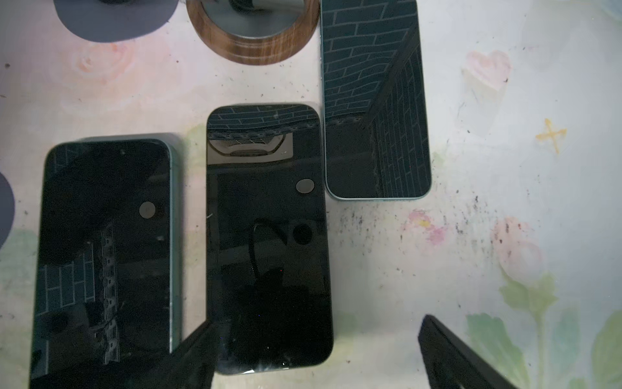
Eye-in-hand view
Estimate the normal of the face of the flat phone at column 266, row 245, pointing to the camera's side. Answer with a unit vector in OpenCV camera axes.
(0.03, -0.17, -0.98)
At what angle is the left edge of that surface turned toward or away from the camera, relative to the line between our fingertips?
2 degrees toward the camera.
